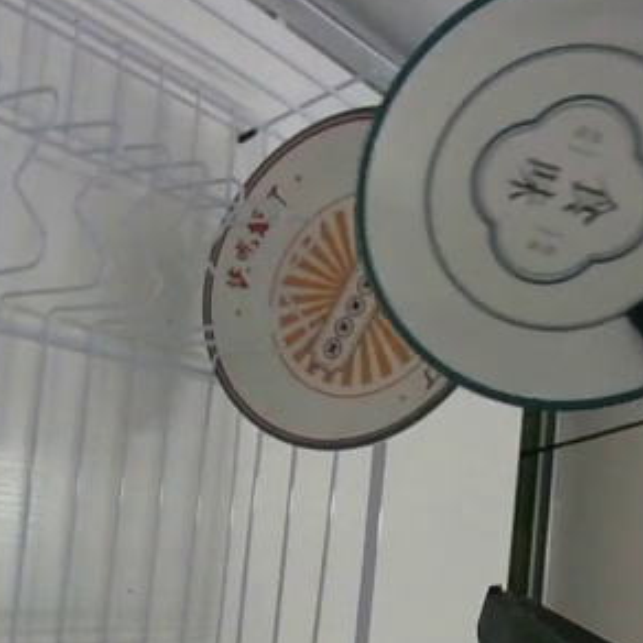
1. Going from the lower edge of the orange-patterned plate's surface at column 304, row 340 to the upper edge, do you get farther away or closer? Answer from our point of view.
farther away
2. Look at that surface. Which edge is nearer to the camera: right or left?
right
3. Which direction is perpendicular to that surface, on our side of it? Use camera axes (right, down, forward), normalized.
(-0.36, -0.29, -0.89)
